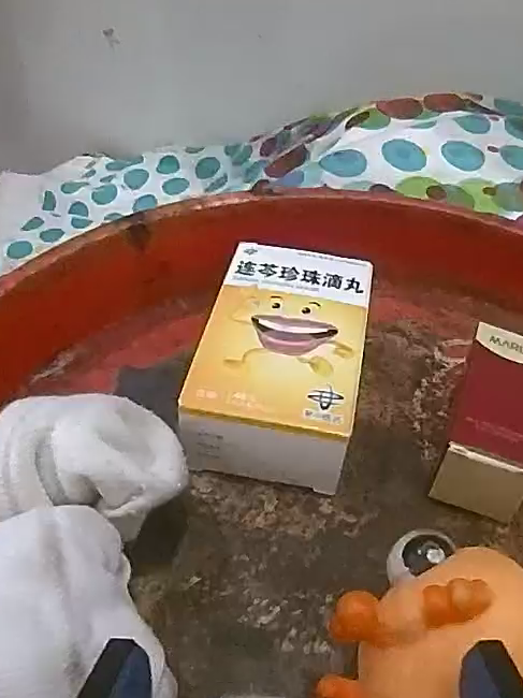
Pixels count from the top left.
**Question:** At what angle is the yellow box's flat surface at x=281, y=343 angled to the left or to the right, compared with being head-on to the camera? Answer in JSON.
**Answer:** {"direction": "right", "degrees": 6}

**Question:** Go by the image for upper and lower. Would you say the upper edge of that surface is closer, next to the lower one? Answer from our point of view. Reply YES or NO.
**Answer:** NO

